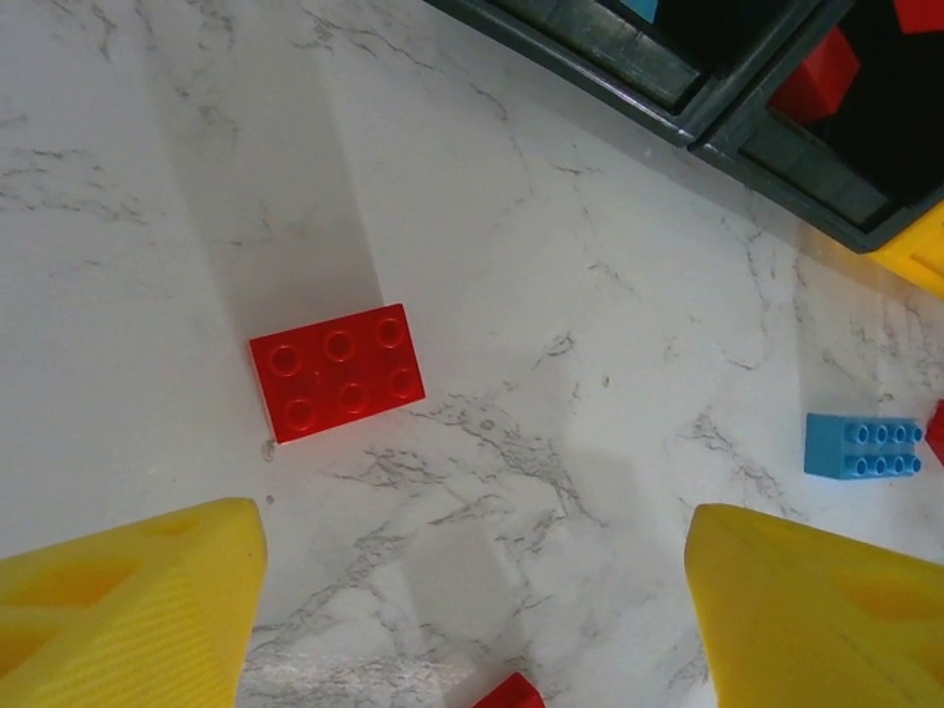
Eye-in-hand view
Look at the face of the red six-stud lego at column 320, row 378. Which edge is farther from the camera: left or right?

the right edge

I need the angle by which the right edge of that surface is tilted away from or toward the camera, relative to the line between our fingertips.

away from the camera by 28 degrees

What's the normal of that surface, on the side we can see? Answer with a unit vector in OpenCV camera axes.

x=0.45, y=0.03, z=-0.89

